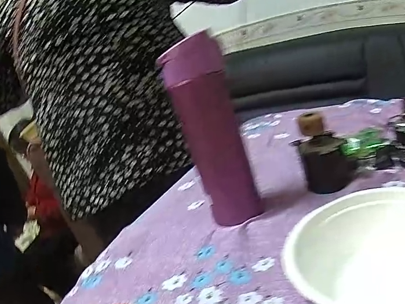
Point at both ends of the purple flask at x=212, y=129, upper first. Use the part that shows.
x=182, y=37 and x=241, y=223
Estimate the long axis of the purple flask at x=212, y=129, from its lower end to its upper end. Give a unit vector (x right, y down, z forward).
x=-0.31, y=-0.93, z=-0.19
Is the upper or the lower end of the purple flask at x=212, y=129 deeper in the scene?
The lower end
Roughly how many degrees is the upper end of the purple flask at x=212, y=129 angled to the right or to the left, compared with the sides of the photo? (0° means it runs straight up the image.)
To the left by 18 deg
